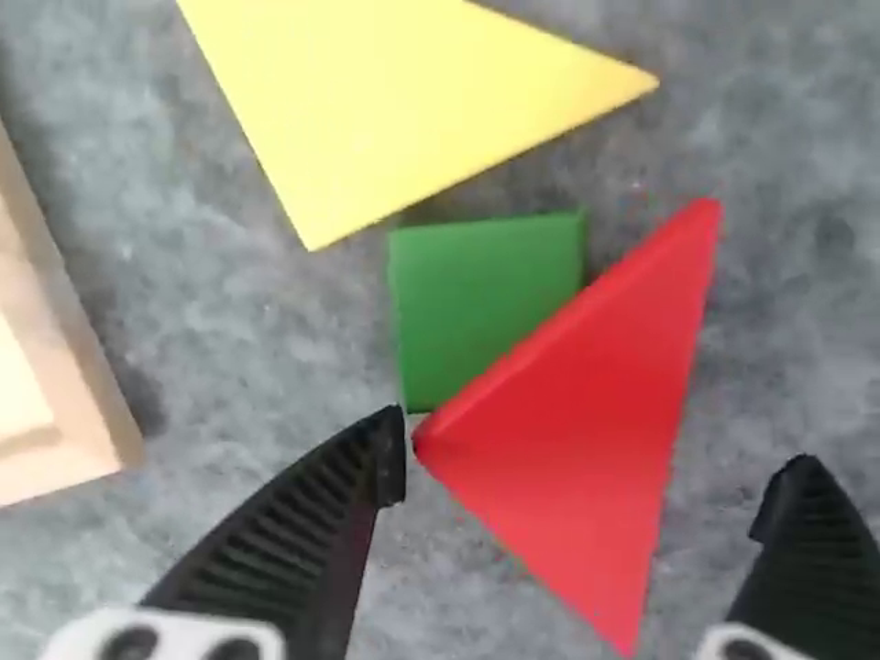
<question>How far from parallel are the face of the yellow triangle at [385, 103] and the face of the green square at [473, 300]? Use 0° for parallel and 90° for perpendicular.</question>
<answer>1°</answer>
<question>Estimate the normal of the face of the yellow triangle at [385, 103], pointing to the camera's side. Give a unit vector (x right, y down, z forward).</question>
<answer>(-0.06, 0.22, -0.97)</answer>
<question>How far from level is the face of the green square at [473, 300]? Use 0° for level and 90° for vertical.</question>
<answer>1°</answer>
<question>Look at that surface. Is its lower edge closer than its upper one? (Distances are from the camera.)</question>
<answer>no</answer>
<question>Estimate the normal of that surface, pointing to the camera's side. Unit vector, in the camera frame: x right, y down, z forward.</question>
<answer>(-0.04, 0.23, -0.97)</answer>
